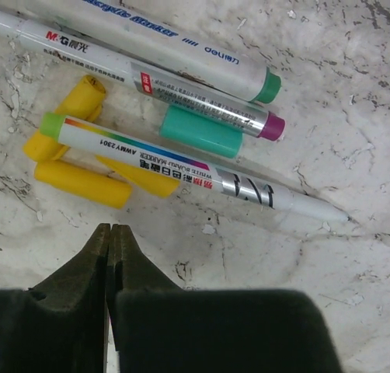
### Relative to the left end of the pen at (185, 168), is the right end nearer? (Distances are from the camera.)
No

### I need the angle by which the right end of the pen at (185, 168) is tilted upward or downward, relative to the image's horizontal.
18 degrees downward

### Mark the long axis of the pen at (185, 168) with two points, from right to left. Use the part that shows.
(347, 220) and (41, 122)

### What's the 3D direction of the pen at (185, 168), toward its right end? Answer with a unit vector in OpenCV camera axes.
x=0.90, y=0.29, z=0.32

